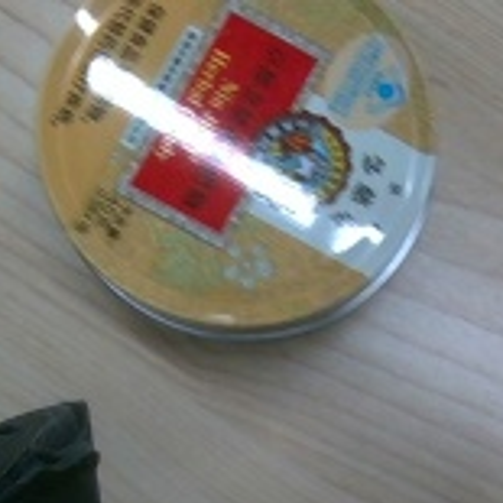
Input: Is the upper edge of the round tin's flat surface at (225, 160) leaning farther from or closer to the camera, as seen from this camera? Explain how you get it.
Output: Normal (right, down, forward): [-0.07, -0.24, -0.97]
Result: farther
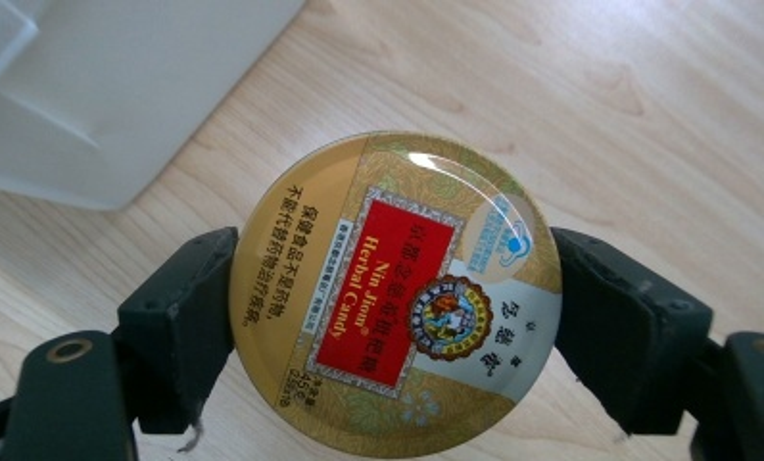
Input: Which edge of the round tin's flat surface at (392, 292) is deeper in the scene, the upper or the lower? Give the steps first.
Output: Normal (right, down, forward): [0.09, 0.08, -0.99]
Result: lower
